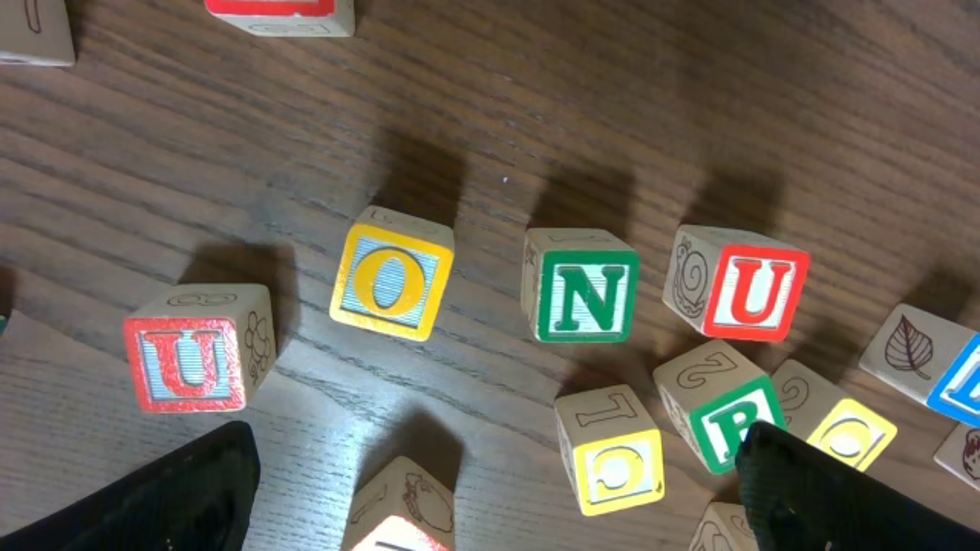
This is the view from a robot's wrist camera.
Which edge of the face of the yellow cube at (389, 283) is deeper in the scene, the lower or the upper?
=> lower
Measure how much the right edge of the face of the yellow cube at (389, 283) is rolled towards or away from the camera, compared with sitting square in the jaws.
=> 6 degrees away
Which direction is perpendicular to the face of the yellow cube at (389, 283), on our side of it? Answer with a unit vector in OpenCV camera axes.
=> (0.10, 0.29, -0.95)
